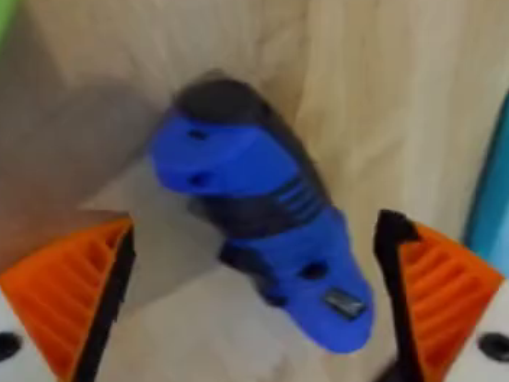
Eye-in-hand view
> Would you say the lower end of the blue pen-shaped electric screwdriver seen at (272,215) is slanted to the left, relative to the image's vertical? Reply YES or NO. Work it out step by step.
Ends: lower (361,347); upper (186,87)
Result: NO
